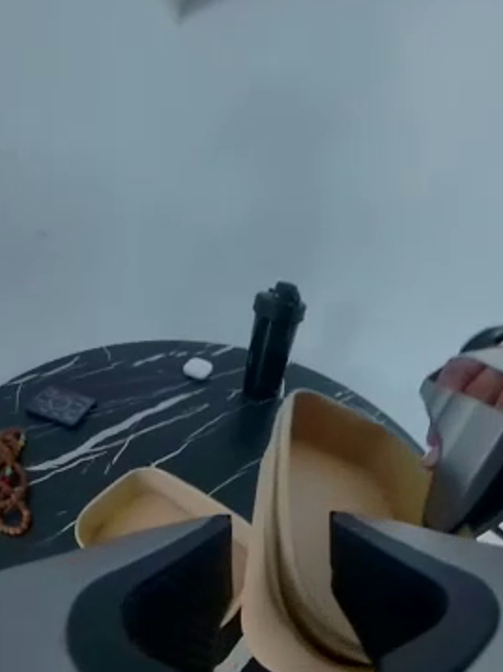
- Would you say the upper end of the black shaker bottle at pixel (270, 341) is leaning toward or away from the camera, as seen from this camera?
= toward
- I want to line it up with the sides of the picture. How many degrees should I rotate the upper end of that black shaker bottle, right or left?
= turn it left by 13 deg
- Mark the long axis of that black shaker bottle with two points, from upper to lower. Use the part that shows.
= (284, 282) and (257, 400)
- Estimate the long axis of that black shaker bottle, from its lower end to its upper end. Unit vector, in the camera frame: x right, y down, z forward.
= x=0.17, y=-0.89, z=-0.42
